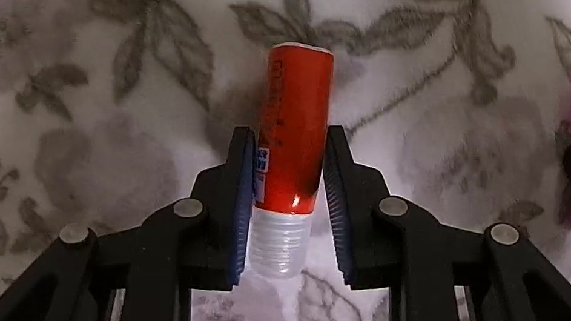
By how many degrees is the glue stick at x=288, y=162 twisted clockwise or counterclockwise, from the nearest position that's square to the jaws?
7 degrees clockwise
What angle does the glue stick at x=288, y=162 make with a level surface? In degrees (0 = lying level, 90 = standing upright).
3 degrees
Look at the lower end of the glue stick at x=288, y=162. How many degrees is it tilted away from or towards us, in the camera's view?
16 degrees away from us
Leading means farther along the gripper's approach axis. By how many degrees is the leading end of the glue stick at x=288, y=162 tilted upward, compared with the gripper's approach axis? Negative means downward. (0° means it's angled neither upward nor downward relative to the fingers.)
71
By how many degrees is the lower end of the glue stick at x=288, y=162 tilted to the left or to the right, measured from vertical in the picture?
7 degrees to the left
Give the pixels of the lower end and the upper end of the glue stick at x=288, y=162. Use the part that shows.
x=273, y=280 and x=302, y=43
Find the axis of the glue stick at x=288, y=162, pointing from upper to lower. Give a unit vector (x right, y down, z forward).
x=-0.12, y=0.96, z=0.24
